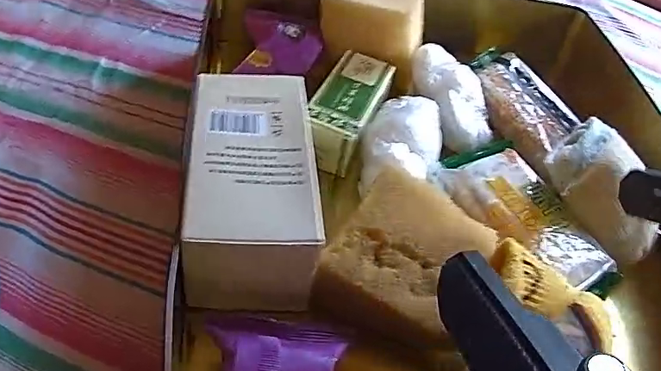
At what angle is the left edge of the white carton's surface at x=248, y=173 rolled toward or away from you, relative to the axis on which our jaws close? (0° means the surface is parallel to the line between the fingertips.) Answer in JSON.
{"direction": "away", "degrees": 1}
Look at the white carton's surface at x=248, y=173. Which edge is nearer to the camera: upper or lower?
the lower edge
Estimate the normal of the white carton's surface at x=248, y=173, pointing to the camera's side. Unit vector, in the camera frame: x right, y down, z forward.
[0.16, -0.64, -0.75]
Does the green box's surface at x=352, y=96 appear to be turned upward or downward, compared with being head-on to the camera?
up
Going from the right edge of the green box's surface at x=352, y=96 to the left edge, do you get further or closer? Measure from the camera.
closer
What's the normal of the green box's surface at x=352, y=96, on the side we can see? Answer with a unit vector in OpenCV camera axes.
[0.14, -0.64, -0.76]
